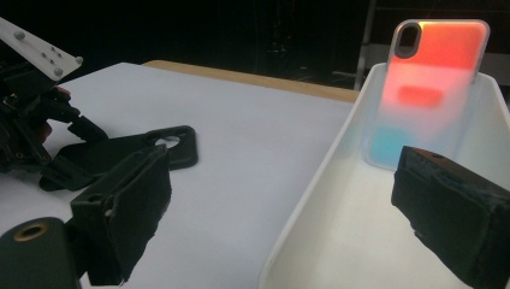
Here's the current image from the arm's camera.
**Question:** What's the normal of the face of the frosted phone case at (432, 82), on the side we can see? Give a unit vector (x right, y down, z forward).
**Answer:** [-0.36, 0.29, -0.89]

